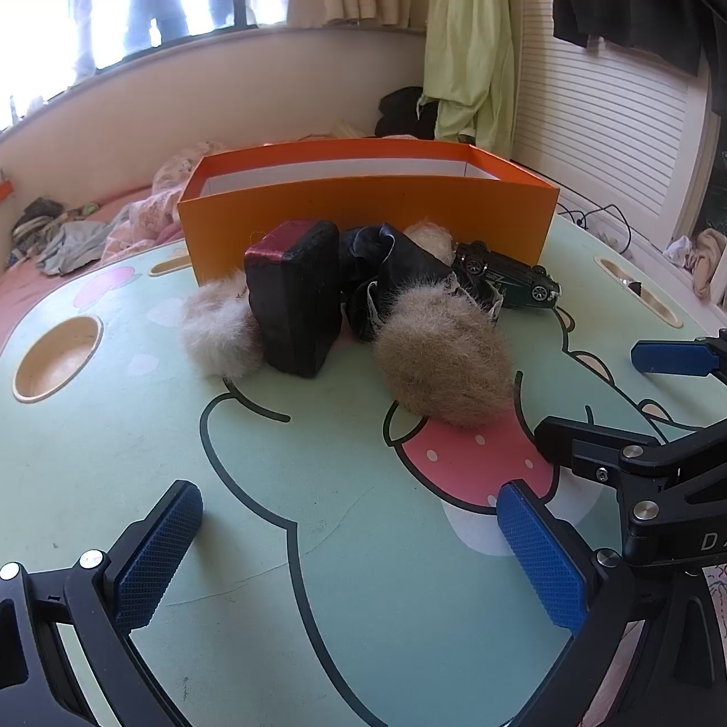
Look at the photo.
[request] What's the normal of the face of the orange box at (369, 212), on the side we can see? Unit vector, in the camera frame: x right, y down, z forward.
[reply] x=0.30, y=0.73, z=-0.61
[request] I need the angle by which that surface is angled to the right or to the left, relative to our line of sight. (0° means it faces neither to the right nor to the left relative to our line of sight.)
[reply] 21° right.
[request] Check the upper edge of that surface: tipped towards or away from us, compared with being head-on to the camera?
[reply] Towards.
